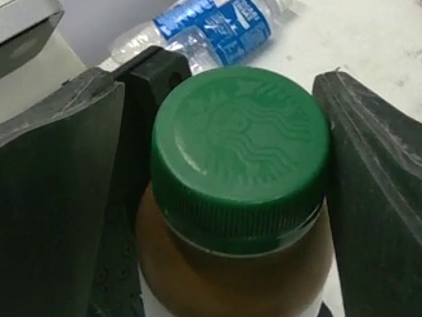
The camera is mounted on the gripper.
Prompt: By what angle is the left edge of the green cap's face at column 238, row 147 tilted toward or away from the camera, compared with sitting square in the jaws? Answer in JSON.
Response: {"direction": "away", "degrees": 3}

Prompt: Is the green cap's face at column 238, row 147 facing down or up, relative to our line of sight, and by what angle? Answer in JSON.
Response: {"direction": "up", "degrees": 34}

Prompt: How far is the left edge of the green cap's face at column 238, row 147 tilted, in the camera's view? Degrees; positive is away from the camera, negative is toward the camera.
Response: 2

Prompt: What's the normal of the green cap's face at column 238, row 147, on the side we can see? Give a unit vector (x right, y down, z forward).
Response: [-0.07, -0.55, -0.83]

